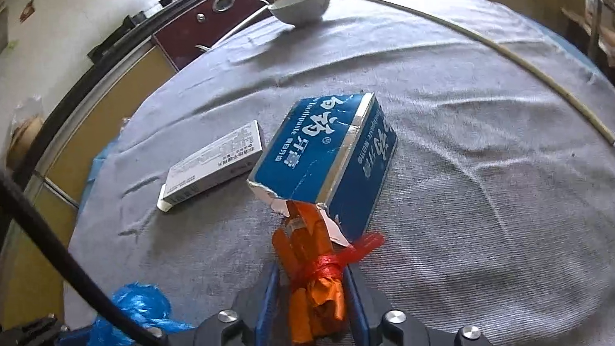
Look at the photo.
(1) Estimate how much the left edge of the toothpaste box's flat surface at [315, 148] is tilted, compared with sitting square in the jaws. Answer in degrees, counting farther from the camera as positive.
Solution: 20
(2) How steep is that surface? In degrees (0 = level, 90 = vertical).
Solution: 1 degree
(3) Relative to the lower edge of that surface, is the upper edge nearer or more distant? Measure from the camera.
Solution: more distant
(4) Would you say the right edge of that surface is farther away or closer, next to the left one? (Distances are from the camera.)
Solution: closer
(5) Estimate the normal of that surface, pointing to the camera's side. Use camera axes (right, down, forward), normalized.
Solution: [-0.34, -0.58, -0.74]
